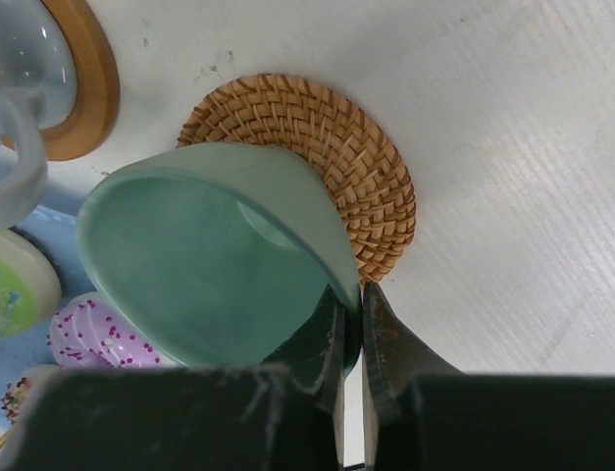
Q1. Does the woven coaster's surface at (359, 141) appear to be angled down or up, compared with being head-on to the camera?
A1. down

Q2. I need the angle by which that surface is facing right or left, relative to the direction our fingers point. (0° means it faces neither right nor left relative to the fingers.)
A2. left by 13°

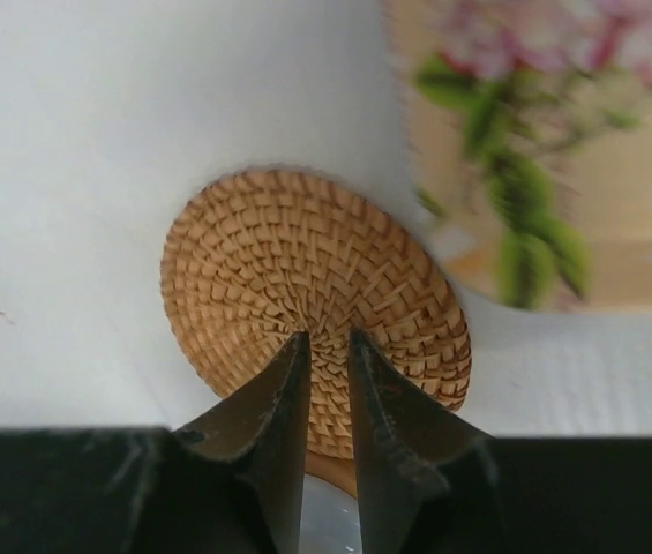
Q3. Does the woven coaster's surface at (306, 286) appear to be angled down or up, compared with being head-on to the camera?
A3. down

